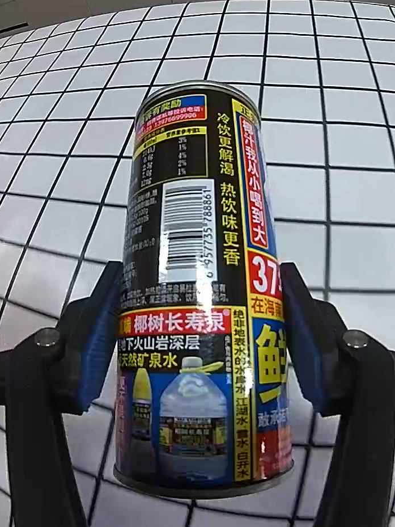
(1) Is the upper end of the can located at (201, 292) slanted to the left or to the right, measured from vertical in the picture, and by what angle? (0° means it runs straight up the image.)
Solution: to the left by 1°
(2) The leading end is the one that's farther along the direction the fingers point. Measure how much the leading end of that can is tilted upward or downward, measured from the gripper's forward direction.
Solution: upward by 44°
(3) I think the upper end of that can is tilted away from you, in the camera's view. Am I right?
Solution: yes
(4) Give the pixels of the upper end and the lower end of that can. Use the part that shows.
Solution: (198, 81) and (204, 498)
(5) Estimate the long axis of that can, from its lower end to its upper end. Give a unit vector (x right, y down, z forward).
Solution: (-0.01, -0.95, 0.30)
